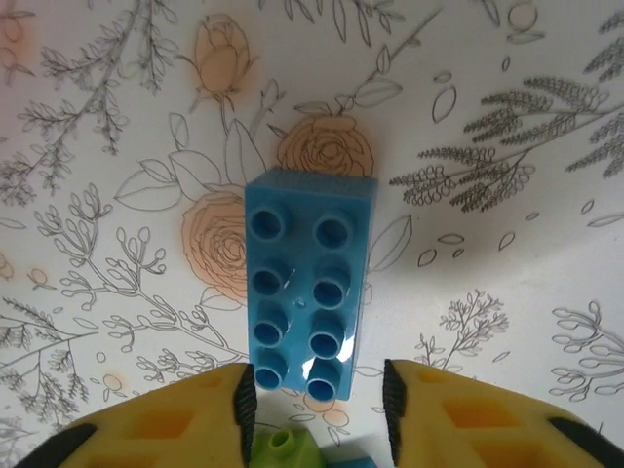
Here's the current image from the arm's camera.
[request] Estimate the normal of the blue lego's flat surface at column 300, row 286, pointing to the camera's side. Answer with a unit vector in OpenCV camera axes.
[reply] [-0.23, 0.36, -0.91]
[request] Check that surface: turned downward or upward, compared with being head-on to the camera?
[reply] Downward
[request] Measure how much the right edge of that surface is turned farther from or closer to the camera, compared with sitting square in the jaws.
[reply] Closer to the camera by 13 deg
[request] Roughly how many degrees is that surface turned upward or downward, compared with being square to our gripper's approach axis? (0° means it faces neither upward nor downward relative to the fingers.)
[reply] Upward by 4 deg
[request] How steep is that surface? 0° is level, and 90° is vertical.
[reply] 1 deg
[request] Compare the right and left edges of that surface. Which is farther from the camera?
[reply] The left edge
